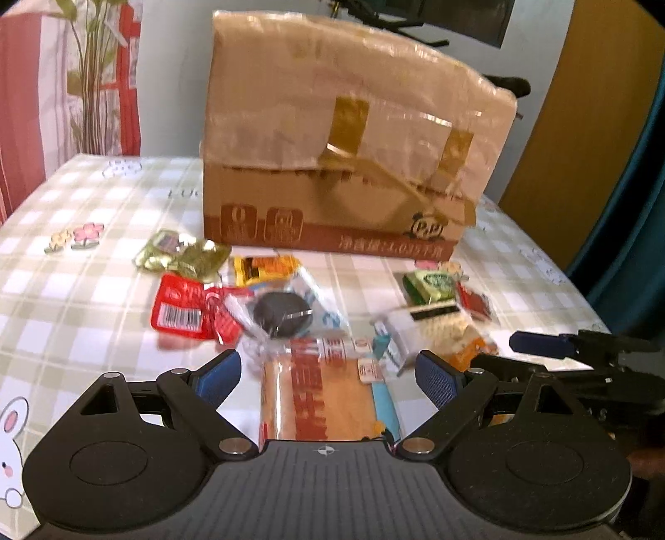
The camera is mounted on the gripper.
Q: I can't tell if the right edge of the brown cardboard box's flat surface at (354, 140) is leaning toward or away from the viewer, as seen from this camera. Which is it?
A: Away.
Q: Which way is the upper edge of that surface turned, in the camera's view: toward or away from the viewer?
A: Toward.
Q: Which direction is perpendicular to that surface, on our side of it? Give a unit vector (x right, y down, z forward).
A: [0.16, 0.67, -0.73]
